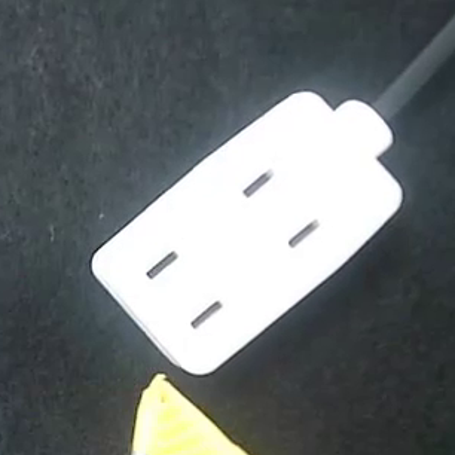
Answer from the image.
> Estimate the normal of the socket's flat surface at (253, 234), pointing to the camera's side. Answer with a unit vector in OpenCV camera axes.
[0.28, -0.05, -0.96]
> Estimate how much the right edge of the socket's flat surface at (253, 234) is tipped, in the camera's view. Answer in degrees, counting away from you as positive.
18
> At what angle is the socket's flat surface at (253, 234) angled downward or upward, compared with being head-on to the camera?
2 deg upward
